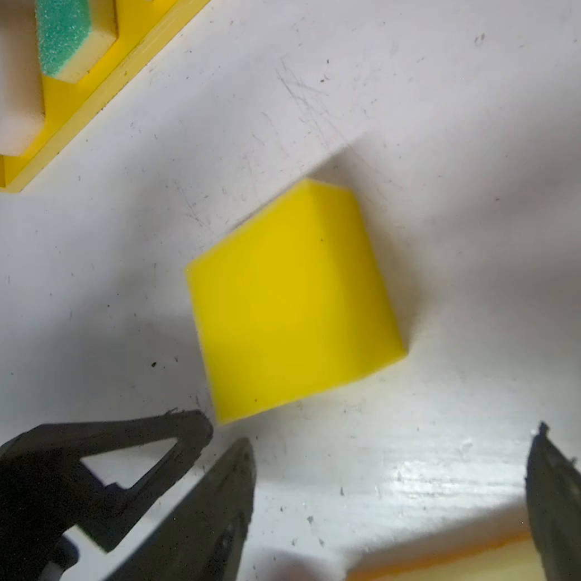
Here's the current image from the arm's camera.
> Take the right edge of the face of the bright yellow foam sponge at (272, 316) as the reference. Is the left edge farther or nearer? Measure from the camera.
Farther.
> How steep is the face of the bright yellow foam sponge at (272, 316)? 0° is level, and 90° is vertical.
1 degree.
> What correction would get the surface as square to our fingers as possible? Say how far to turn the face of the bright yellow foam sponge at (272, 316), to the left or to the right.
Turn it to the right by 36 degrees.
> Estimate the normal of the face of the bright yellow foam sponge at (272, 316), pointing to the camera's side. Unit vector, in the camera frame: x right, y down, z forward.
(-0.73, 0.07, -0.68)
